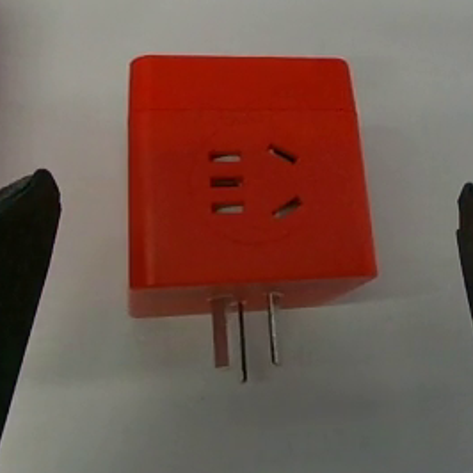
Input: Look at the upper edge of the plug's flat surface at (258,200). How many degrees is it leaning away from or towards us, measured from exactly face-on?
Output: 15 degrees away from us
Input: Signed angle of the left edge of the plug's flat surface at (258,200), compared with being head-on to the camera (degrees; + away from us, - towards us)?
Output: -10
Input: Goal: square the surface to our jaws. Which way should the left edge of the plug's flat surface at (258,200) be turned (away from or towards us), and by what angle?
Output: turn it 12 degrees away from us
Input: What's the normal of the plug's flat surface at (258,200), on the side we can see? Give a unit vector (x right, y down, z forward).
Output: [0.14, -0.21, -0.97]
